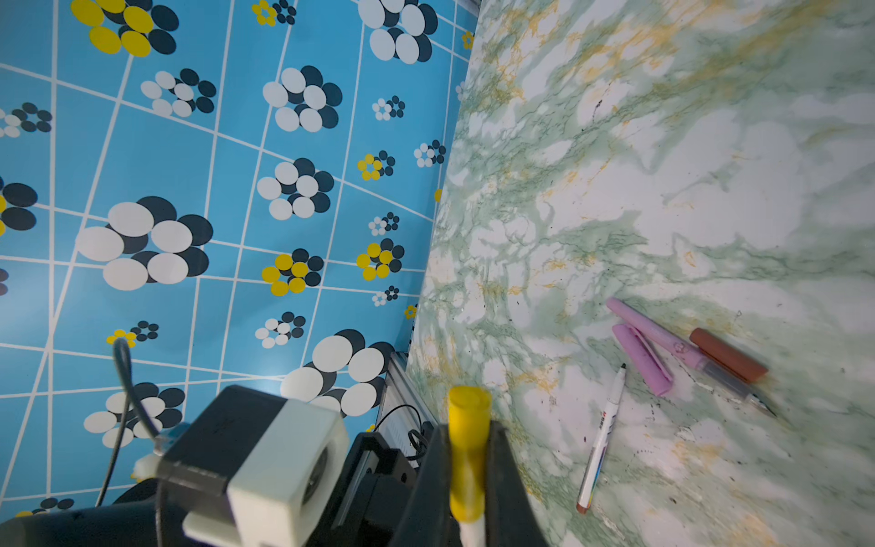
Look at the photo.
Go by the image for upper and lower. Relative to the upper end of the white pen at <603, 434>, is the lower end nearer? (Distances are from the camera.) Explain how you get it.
Ends: lower <580, 513>; upper <624, 363>
Axis, upper to lower (right, down, forward): (-0.23, 0.96, 0.14)
Result: no

